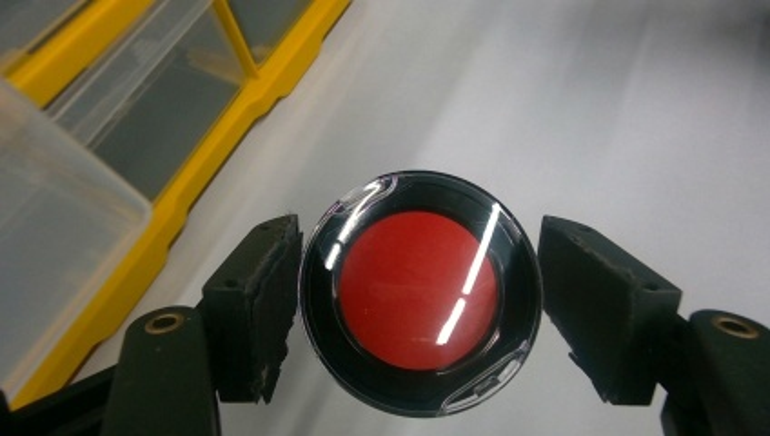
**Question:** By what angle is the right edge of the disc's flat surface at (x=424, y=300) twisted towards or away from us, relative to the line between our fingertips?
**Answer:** 0 degrees

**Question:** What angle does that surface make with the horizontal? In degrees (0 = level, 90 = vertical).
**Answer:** 9 degrees

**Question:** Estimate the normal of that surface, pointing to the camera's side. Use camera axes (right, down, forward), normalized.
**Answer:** [0.00, -0.29, -0.96]

